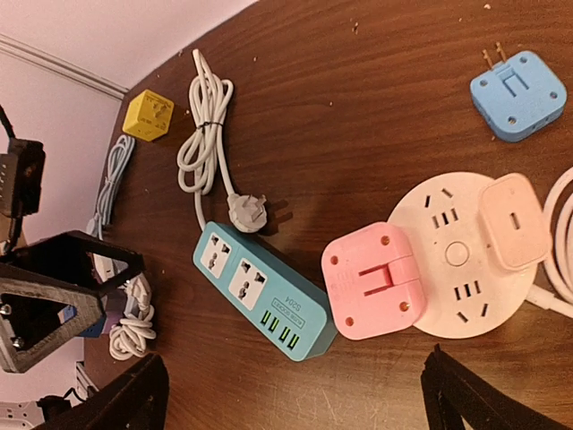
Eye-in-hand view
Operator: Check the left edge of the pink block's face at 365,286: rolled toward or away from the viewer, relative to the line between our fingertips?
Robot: away from the viewer
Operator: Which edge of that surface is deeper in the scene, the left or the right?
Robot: the left edge
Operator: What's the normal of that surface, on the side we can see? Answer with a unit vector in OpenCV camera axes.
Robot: [-0.62, -0.18, -0.77]
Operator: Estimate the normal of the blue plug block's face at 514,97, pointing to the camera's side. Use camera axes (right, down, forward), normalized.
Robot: [-0.60, -0.20, -0.78]
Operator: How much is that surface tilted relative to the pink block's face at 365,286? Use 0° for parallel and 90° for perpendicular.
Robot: 2°
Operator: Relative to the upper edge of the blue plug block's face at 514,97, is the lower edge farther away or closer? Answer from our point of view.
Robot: closer
